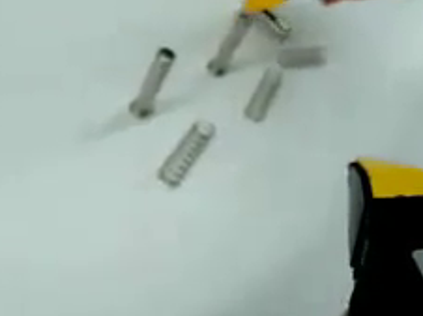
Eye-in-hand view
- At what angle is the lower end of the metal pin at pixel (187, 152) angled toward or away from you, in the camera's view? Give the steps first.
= Ends: lower (164, 181); upper (208, 121)
Axis, upper to lower (right, down, forward): (-0.43, 0.68, -0.60)
Result: 36° toward me
